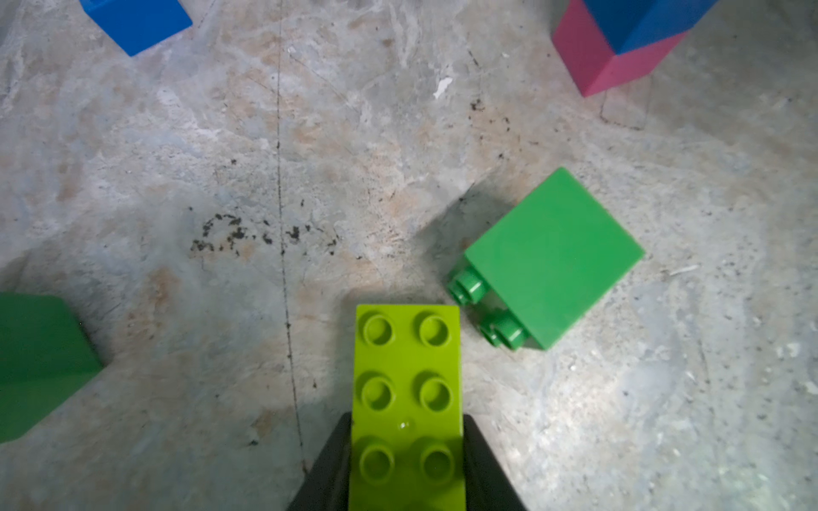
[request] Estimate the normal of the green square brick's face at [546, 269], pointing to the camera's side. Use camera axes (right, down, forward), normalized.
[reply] (0.00, -0.22, -0.98)
